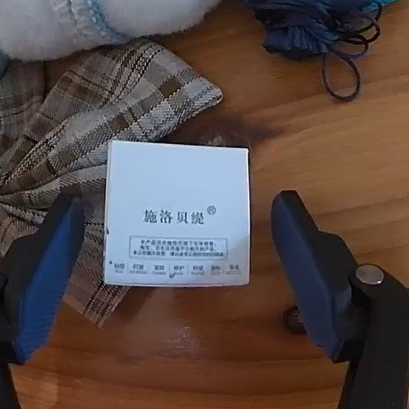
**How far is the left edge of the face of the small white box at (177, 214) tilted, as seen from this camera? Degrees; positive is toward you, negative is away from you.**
8

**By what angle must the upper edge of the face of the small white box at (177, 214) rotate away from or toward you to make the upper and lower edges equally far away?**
turn it toward me by 2°

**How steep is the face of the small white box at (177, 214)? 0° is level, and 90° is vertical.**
31°

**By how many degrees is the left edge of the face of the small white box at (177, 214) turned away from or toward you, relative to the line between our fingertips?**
toward by 8°

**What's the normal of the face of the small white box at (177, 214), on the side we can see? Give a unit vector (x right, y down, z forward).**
(0.21, -0.07, -0.98)

